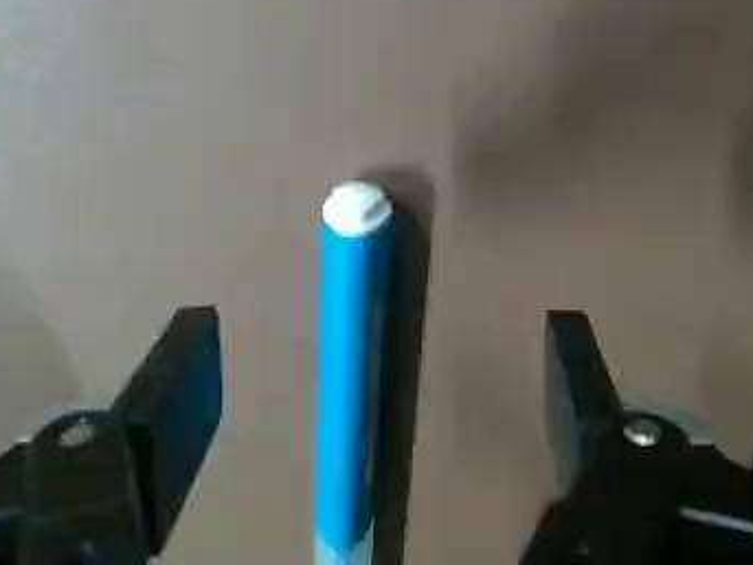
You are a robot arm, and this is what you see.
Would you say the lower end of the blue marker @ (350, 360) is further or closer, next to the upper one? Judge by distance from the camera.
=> further
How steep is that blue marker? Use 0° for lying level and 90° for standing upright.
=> 1 degree
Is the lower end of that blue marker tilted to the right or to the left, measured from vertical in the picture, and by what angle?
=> 3 degrees to the left
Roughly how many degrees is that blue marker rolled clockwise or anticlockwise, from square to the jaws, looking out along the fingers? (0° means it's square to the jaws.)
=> 5 degrees clockwise
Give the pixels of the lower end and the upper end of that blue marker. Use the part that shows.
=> (339, 564) and (359, 183)
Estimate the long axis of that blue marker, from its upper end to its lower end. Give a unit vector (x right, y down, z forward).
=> [-0.05, 0.81, 0.59]
